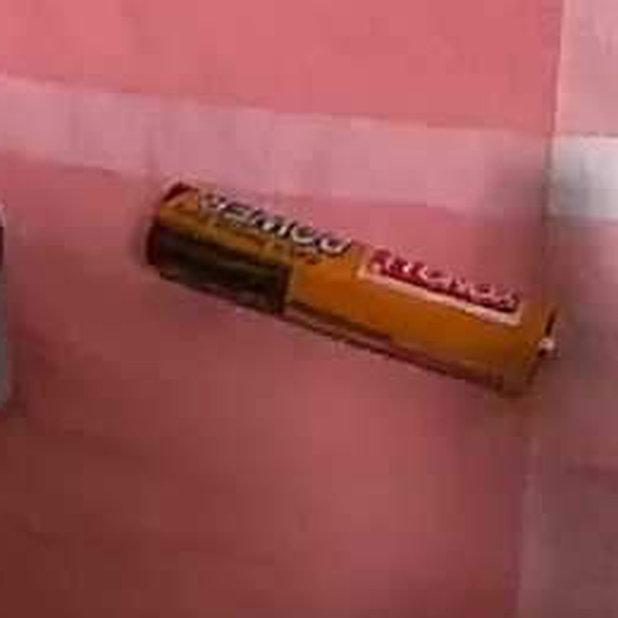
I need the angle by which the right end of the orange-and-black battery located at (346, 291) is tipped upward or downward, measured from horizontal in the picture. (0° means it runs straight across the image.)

Down by 20°

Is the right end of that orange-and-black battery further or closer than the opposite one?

Closer

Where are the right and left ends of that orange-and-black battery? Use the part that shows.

(546, 359) and (148, 216)

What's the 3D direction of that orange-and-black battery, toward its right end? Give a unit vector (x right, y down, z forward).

(0.91, 0.35, -0.22)

